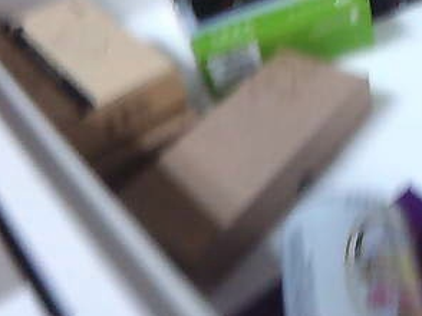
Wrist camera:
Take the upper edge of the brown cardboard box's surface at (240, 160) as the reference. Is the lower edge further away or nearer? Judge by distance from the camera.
Nearer
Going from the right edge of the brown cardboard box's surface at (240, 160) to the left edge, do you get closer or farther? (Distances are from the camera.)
Farther
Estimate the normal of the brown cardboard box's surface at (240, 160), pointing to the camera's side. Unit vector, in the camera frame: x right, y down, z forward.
(-0.24, -0.71, -0.66)
